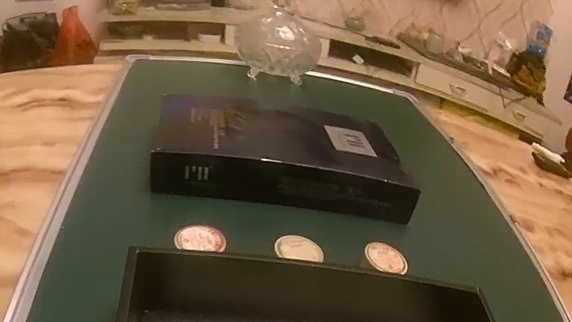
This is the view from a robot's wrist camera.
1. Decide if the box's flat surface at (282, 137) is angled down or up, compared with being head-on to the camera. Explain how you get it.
Normal (right, down, forward): [0.19, -0.87, -0.46]
Result: up
